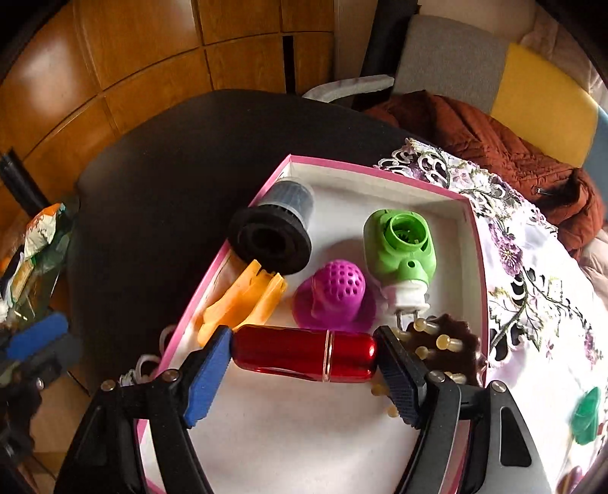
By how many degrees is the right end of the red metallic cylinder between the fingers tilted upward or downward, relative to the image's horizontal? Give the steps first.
Ends: right (376, 360); left (231, 343)
Result: 7° down
